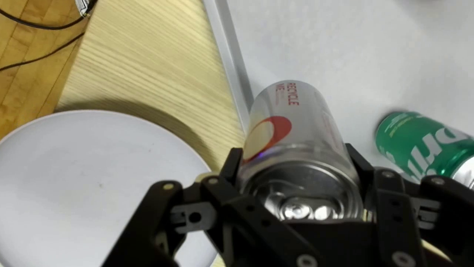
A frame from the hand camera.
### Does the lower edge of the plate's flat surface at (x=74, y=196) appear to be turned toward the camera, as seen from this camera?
no

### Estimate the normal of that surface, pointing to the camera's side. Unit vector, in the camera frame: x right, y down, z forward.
[0.09, 0.39, -0.92]

